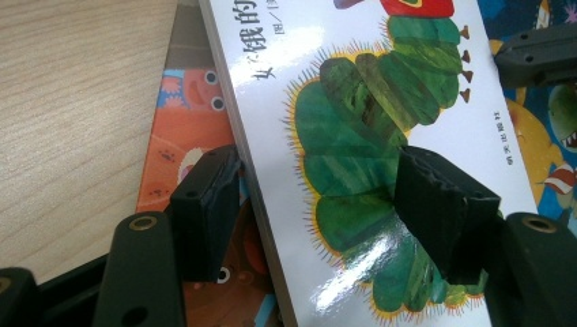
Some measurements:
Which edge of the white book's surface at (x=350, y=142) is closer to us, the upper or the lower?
the lower edge
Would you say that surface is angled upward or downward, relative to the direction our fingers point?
upward
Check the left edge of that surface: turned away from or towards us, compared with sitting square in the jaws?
towards us
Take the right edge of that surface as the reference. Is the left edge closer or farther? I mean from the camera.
closer
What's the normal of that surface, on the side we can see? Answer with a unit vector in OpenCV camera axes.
x=0.35, y=-0.10, z=-0.93
